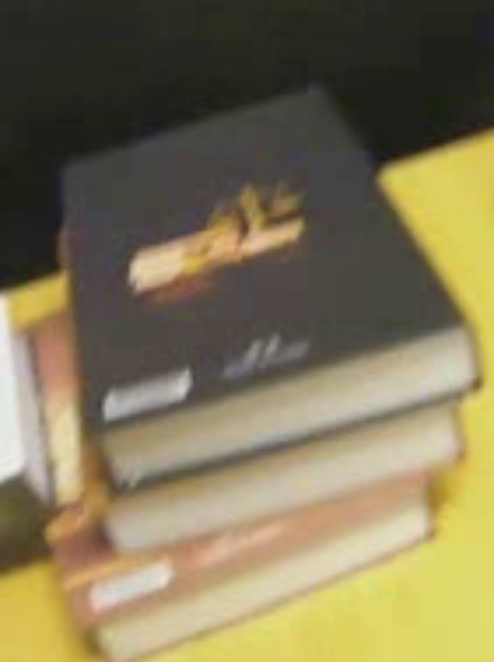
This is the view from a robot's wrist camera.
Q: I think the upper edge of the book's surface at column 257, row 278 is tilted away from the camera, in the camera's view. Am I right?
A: Yep.
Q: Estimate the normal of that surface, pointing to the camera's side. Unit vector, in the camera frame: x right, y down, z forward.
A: x=-0.26, y=-0.79, z=-0.56
